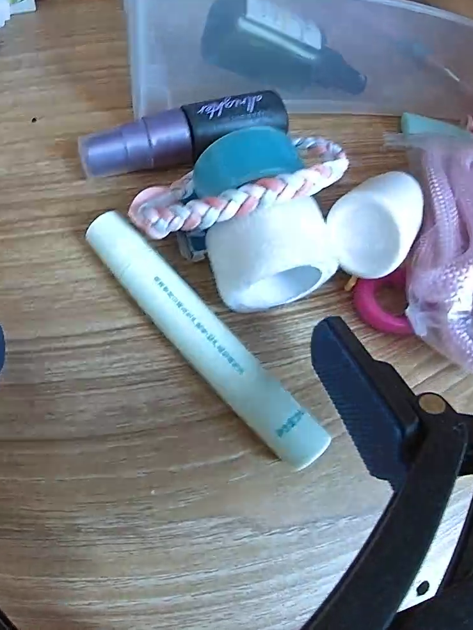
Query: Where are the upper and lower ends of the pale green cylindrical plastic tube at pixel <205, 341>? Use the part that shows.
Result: <97, 217> and <316, 458>
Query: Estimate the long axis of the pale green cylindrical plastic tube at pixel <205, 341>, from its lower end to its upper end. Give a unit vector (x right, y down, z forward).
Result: x=-0.68, y=-0.72, z=0.14
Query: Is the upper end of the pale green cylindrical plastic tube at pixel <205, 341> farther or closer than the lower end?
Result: Farther
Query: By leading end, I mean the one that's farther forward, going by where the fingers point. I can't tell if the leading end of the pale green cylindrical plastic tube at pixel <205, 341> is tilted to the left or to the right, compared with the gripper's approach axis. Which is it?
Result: Left
